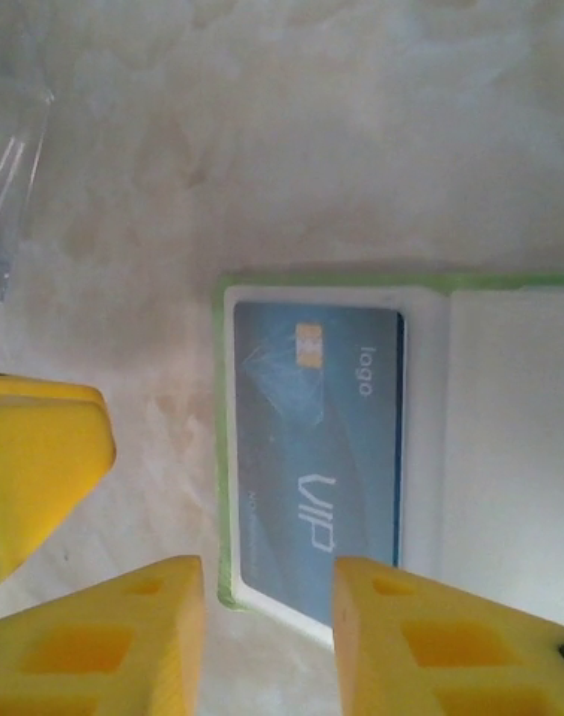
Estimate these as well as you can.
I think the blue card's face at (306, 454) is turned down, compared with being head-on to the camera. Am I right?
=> yes
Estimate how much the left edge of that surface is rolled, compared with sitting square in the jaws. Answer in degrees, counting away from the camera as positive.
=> 47
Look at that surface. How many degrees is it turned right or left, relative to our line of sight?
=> 44° left
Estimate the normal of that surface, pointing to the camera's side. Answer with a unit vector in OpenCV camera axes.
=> x=-0.71, y=0.09, z=-0.70
